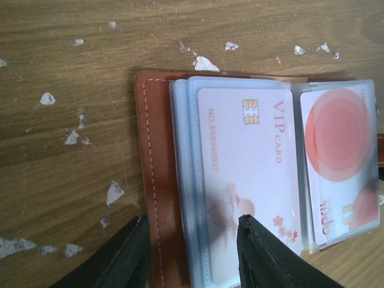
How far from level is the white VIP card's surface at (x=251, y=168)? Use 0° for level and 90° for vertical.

2°.

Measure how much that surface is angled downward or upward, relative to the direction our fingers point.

Up by 24°.

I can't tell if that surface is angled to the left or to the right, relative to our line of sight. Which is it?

Right.

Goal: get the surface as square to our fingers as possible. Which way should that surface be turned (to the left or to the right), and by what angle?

Turn it left by 27°.

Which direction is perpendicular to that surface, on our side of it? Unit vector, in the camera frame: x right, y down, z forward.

[0.42, 0.00, -0.91]

